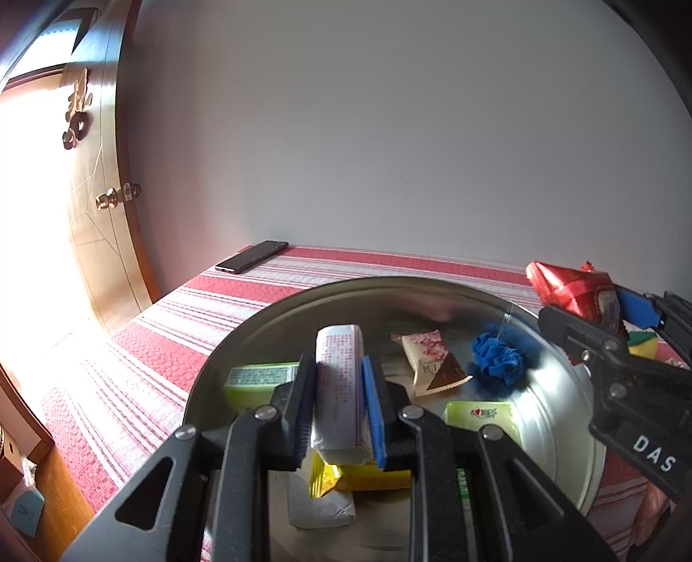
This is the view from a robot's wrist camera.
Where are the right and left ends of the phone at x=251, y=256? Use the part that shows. x=287, y=240 and x=217, y=272
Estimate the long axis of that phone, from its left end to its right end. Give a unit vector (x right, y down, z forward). x=0.58, y=-0.40, z=0.71
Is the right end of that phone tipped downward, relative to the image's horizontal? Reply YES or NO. NO
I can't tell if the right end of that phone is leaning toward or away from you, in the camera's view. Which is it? Away
